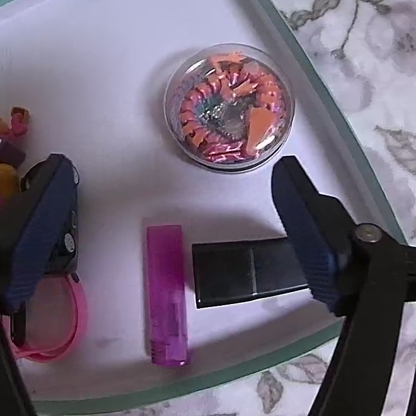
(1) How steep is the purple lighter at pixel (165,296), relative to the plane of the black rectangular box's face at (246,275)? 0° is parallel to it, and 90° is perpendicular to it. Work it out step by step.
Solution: Ends: upper (163,224); lower (167,367)
Axis, lower to upper (right, down, forward): x=-0.07, y=-0.99, z=0.14
Other normal: x=0.02, y=-0.13, z=-0.99
Result: 1°
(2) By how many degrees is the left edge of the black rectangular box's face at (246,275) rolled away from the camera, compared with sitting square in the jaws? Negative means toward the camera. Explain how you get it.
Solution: Normal (right, down, forward): x=0.02, y=-0.13, z=-0.99
Line between the fingertips: x=0.99, y=-0.02, z=0.11
Result: 5
